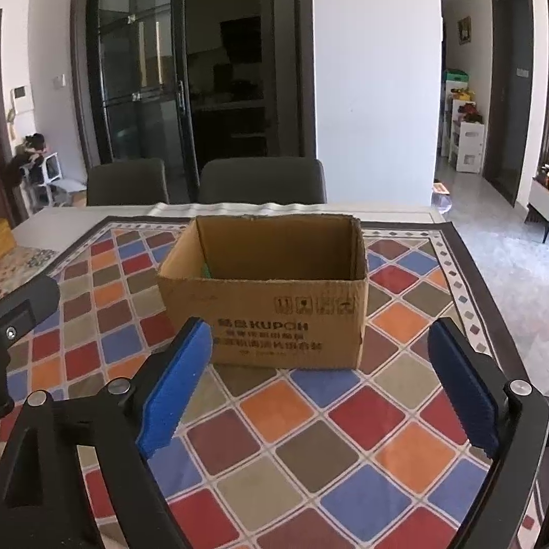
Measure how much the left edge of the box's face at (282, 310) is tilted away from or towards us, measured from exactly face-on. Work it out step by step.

Normal (right, down, forward): (-0.15, 0.61, -0.78)
Result: Away from us by 10°.

